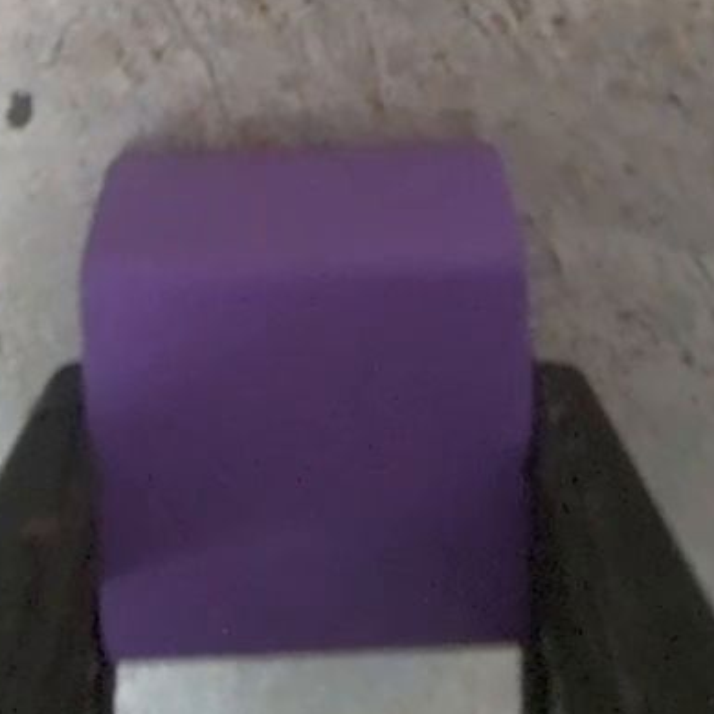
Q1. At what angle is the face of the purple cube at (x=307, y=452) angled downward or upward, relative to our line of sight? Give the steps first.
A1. Normal (right, down, forward): [0.04, 0.51, -0.86]
Result: 34° down

